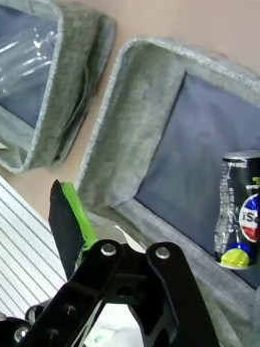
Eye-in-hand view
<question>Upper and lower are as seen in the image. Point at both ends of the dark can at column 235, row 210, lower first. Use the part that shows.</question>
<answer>column 227, row 268 and column 238, row 151</answer>
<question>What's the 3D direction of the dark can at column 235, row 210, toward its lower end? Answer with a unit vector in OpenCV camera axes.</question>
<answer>(0.00, 0.99, 0.16)</answer>
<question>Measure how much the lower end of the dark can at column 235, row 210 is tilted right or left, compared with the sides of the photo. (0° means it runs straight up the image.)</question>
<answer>Left by 6 degrees.</answer>
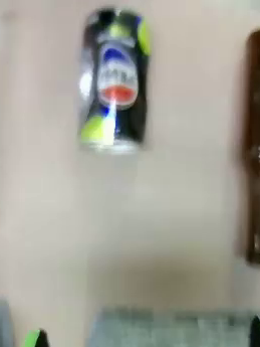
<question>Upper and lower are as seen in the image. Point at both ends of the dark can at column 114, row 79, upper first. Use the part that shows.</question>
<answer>column 119, row 8 and column 110, row 151</answer>
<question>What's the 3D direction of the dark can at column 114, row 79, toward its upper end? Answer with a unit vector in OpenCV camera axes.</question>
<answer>(0.04, -1.00, 0.09)</answer>
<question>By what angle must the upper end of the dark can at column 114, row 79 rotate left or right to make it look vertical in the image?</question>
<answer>Turn it left by 3 degrees.</answer>
